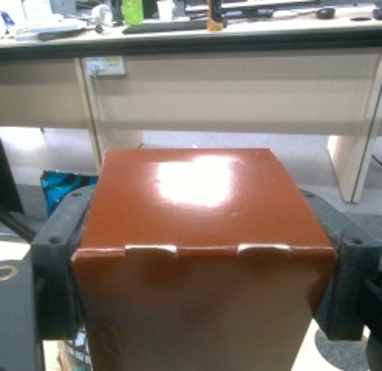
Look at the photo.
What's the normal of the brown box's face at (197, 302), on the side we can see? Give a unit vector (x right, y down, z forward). x=0.10, y=0.50, z=-0.86
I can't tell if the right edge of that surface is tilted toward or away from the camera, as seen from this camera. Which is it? Away from the camera.
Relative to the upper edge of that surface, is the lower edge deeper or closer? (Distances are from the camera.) Deeper.
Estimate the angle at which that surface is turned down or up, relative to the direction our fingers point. 12° down.
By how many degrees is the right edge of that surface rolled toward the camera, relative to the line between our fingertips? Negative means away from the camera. -1
